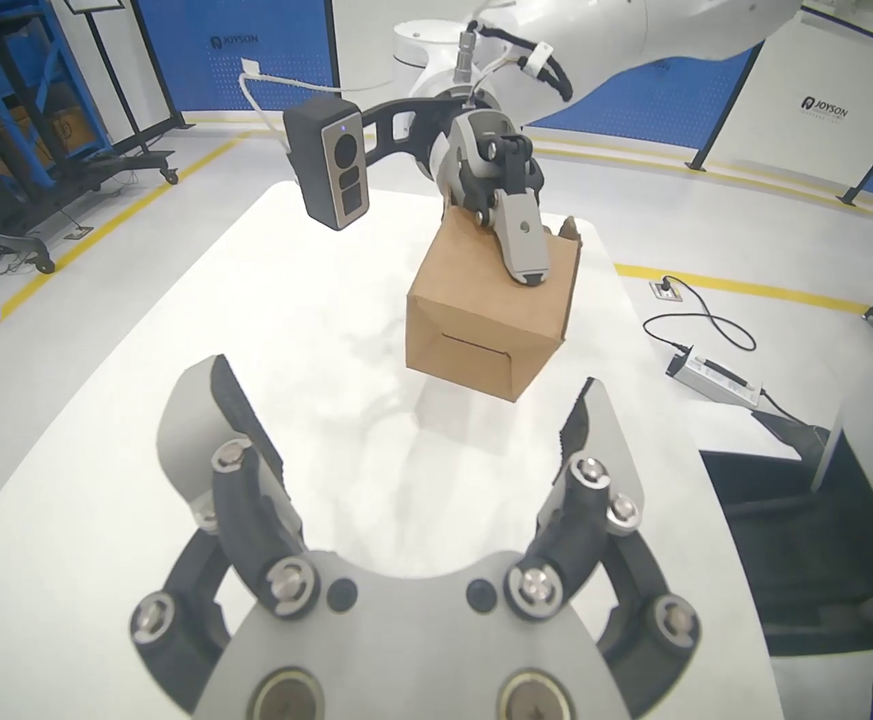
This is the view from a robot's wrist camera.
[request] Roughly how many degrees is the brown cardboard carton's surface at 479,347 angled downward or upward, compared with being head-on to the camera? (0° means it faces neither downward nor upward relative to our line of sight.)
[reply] Downward by 52°.
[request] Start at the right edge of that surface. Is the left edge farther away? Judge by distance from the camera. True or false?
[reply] True.
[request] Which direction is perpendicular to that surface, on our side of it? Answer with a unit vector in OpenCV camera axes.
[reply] [-0.32, 0.79, -0.52]
